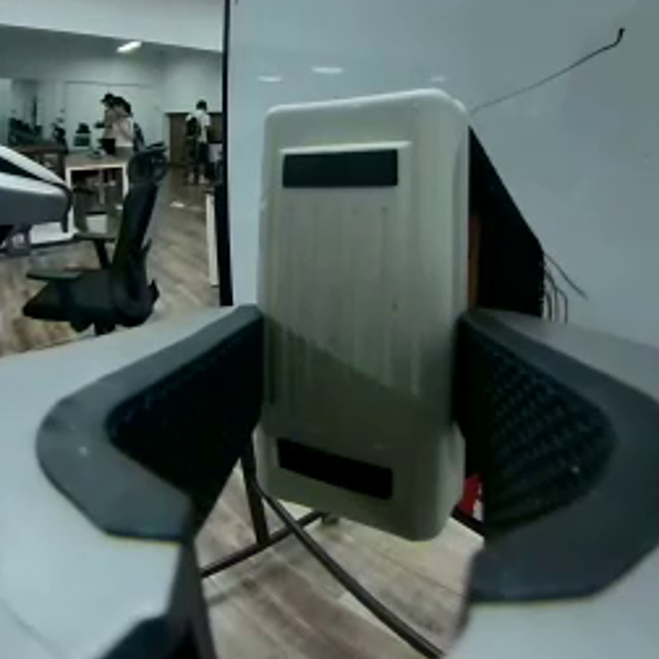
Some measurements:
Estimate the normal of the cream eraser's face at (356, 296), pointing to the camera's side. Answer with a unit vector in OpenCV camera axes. x=-0.46, y=0.25, z=-0.85
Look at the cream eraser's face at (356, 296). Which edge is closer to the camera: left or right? Right.
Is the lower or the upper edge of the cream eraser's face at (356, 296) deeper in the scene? Lower.
